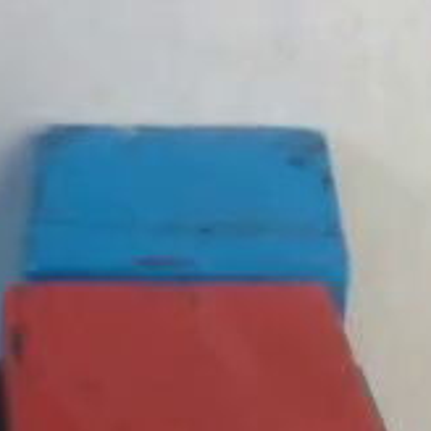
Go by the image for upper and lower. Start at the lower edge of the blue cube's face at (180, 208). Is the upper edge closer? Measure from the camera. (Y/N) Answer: N
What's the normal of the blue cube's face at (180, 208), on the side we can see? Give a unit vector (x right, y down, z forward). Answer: [0.08, -0.88, -0.46]
